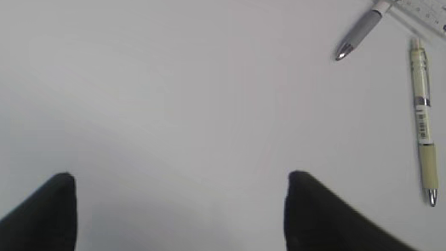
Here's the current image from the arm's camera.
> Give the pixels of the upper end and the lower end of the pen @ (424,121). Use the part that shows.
(416,39) and (431,206)
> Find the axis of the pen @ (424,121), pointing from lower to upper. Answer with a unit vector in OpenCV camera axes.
[-0.06, -1.00, -0.02]
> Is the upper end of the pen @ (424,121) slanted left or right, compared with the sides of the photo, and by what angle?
5 degrees left.
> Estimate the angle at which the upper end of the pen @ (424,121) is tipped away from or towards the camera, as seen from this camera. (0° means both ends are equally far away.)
2 degrees towards the camera.
